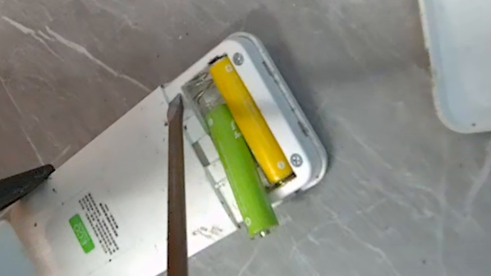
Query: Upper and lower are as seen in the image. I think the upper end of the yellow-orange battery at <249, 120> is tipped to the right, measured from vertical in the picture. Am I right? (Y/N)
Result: N
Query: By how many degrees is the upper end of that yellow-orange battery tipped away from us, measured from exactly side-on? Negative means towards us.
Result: 5
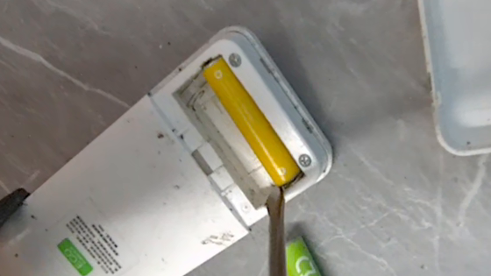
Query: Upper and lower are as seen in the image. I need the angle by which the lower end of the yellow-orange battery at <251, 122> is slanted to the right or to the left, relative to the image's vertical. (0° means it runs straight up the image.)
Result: 34 degrees to the right
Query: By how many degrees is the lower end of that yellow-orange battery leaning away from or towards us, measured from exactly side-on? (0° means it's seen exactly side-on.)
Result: 2 degrees away from us
